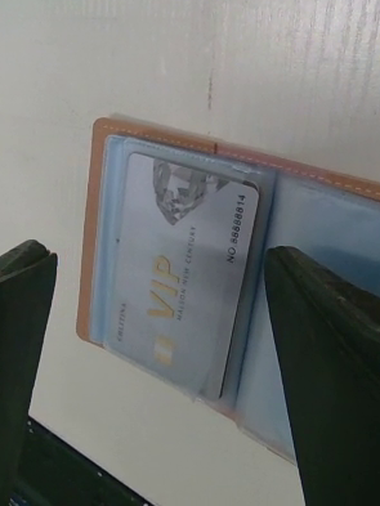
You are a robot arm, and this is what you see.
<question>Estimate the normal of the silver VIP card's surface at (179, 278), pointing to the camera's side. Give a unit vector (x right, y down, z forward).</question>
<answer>(-0.52, 0.26, -0.81)</answer>
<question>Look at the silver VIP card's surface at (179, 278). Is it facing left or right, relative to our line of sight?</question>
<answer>Left.</answer>
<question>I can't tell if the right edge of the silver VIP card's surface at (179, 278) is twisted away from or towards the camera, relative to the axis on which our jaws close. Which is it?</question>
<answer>Towards.</answer>
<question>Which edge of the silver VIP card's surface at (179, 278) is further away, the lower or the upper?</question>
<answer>Lower.</answer>
